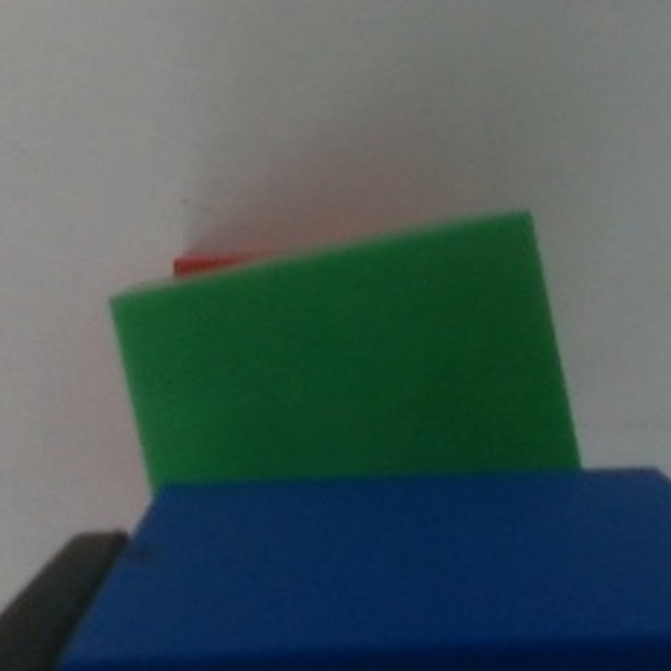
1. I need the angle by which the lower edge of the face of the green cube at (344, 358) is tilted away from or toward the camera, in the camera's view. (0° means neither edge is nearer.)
Away from the camera by 5 degrees.
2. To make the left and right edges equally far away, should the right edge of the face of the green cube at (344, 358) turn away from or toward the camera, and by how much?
Turn it toward the camera by 6 degrees.
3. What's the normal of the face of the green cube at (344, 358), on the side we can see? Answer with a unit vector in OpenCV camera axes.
x=0.09, y=0.06, z=-0.99
